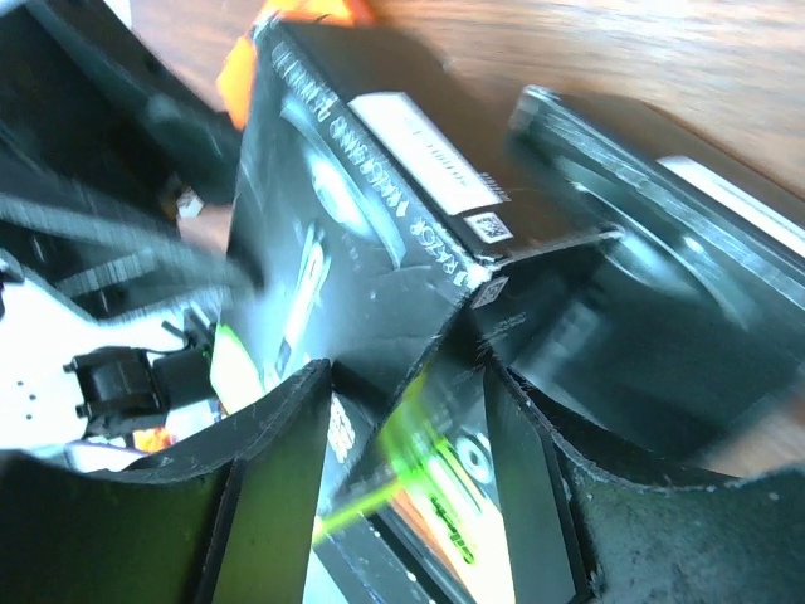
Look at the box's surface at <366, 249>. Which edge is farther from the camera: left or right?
Left.
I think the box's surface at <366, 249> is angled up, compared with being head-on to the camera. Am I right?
No.
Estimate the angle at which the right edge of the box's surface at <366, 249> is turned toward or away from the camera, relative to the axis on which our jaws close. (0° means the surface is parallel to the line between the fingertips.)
Toward by 49 degrees.
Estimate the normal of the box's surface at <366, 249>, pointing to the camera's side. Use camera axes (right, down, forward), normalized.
[-0.77, 0.21, -0.60]
